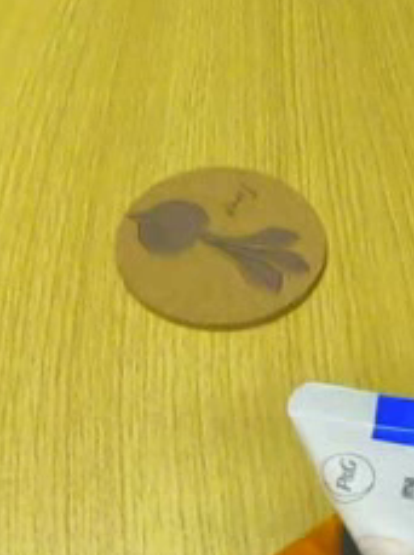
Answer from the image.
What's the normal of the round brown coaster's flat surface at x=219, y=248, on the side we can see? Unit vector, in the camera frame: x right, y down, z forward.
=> [-0.06, -0.60, -0.80]
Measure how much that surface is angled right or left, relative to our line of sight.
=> Left by 3 degrees
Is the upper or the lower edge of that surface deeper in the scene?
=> Upper
